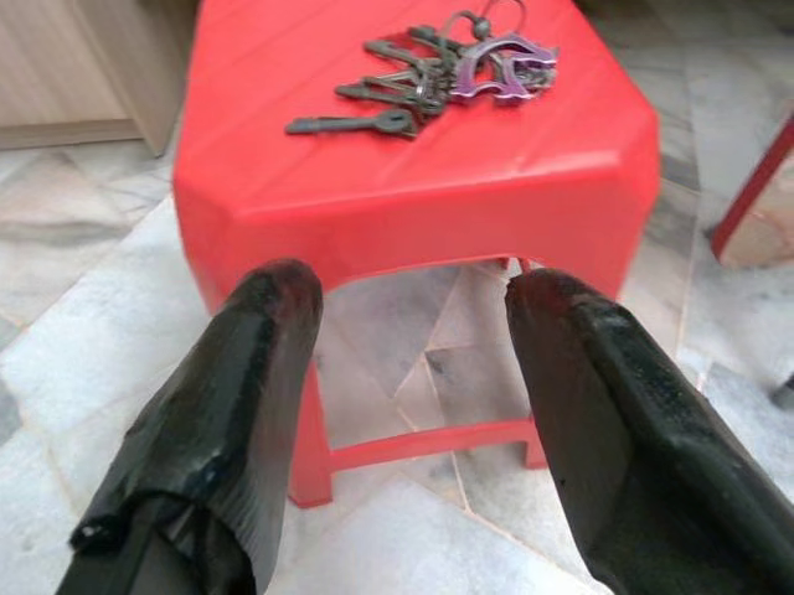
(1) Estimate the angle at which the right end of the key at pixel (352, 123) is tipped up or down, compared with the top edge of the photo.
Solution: Up by 2°.
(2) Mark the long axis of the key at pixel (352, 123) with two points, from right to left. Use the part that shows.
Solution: (417, 121) and (285, 126)
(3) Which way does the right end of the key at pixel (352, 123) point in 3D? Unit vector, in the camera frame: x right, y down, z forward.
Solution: (1.00, -0.04, 0.01)
